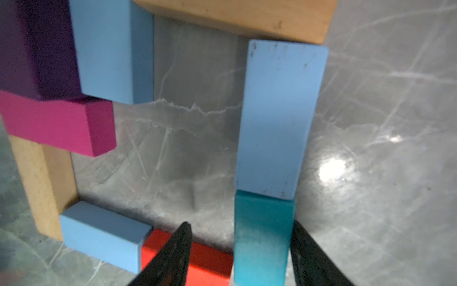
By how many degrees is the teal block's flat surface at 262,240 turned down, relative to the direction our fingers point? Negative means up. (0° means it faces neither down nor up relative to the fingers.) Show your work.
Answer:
Normal (right, down, forward): [-0.19, 0.31, -0.93]
Fingers: [0.02, -0.46, 0.89]
Result: -8
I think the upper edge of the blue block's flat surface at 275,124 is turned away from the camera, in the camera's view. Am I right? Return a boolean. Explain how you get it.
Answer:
Normal (right, down, forward): [-0.22, 0.30, -0.93]
Result: False
